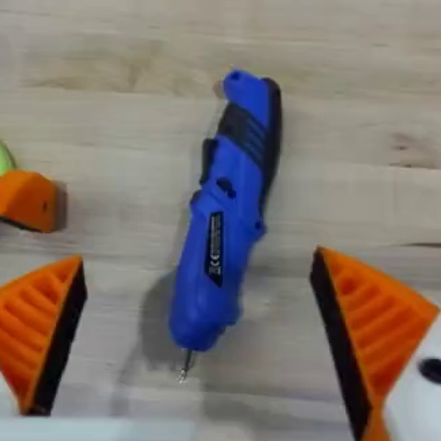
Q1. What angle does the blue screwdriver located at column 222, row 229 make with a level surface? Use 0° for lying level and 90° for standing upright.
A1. 3°

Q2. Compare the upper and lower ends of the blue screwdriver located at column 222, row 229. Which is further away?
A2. upper

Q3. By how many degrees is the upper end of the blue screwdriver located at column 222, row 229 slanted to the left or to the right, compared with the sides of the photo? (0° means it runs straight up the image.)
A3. 15° right

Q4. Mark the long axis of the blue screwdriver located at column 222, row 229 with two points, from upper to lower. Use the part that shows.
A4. column 264, row 76 and column 181, row 380

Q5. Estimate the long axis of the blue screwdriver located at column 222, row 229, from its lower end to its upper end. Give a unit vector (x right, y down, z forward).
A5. [0.26, -0.95, 0.19]

